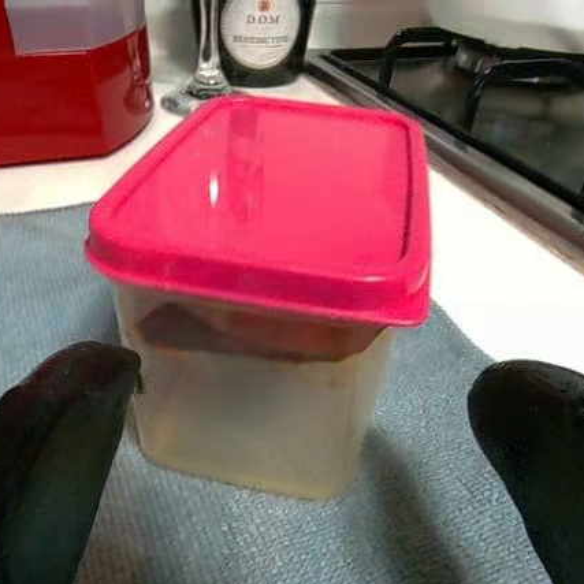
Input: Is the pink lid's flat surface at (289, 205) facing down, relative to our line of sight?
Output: no
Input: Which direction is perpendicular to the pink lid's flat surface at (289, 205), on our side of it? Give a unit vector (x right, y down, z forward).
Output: (0.11, -0.82, -0.56)
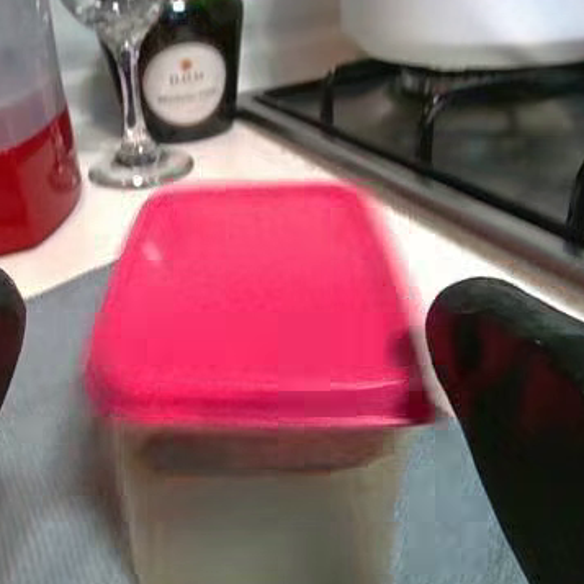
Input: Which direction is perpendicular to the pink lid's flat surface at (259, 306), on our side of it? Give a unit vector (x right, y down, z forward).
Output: (0.01, -0.86, -0.51)
